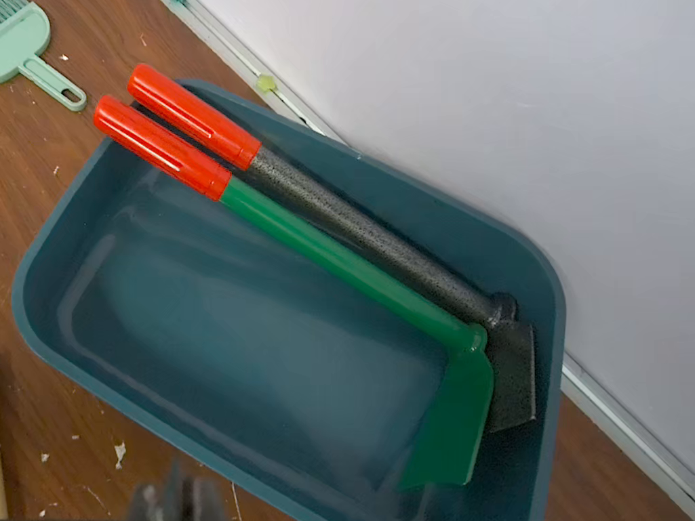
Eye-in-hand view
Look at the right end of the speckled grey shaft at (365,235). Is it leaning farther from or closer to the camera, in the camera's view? Farther from the camera.
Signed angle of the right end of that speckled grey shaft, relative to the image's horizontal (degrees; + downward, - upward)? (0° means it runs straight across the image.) 34
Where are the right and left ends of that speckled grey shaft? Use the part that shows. (502,328) and (251,158)
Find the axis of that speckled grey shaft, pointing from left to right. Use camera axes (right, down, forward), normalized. (0.79, 0.54, 0.30)
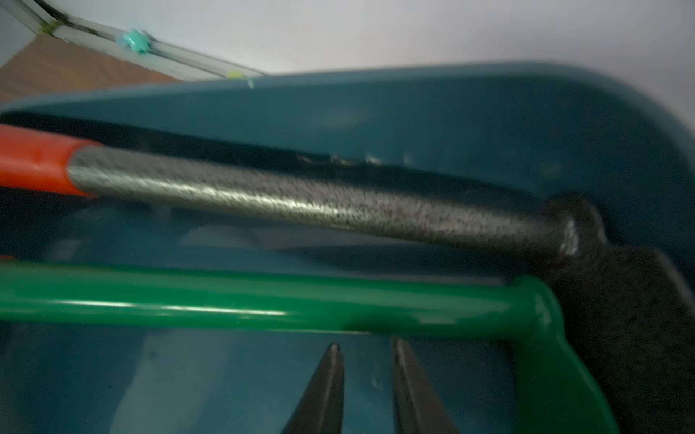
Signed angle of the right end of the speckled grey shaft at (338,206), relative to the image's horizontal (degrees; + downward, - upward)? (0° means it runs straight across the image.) 8
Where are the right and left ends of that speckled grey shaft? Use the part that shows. (565,240) and (67,166)
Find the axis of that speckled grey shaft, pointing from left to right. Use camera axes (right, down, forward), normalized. (0.99, 0.14, -0.07)
